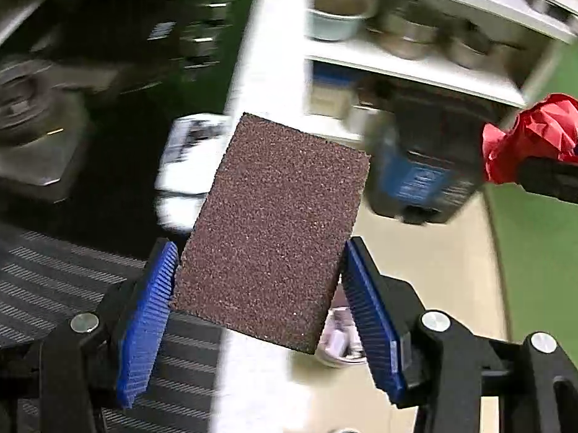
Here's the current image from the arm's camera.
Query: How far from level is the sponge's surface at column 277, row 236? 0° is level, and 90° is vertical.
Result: 14°
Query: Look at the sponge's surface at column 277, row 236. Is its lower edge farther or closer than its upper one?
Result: closer
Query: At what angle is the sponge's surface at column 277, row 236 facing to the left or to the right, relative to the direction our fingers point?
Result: right by 4°
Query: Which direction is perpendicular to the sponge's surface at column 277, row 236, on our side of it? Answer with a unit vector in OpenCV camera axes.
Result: [0.14, -0.28, -0.95]
